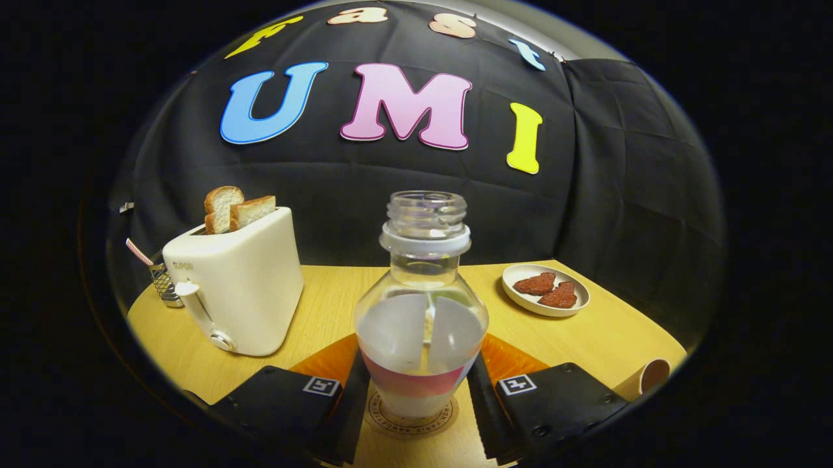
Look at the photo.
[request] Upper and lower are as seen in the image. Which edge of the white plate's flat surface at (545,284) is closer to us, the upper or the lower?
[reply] the lower edge
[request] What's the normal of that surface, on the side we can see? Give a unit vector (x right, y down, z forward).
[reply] x=0.06, y=-0.94, z=-0.33
